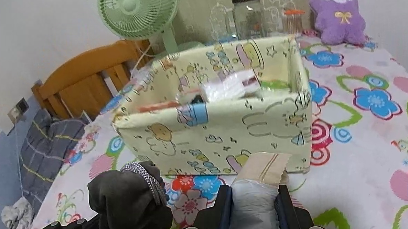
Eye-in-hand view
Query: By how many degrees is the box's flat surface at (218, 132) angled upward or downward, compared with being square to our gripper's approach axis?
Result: downward by 31°
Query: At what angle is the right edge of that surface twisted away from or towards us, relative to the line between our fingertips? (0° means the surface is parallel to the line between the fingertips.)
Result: towards us by 3°
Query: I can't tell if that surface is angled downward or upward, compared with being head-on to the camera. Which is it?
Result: downward
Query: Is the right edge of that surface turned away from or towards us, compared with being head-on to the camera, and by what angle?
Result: towards us by 13°
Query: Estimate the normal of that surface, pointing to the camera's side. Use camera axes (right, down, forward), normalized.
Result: x=-0.21, y=0.63, z=-0.74
